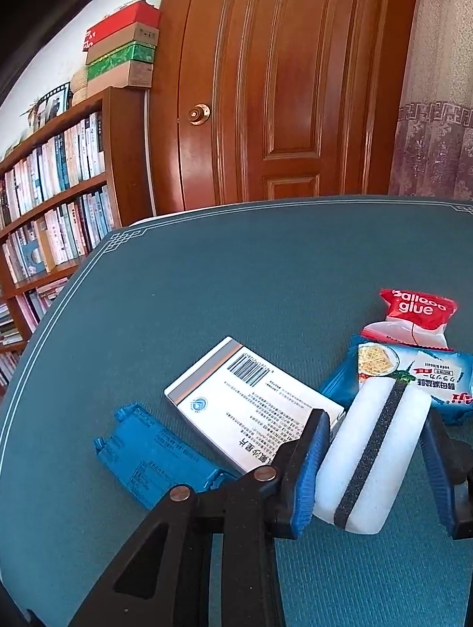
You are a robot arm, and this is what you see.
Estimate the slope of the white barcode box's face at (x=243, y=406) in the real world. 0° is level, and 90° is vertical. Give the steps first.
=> Normal (right, down, forward): x=-0.20, y=-0.77, z=-0.60
Up: x=-0.21, y=-0.77, z=-0.60
Result: 0°
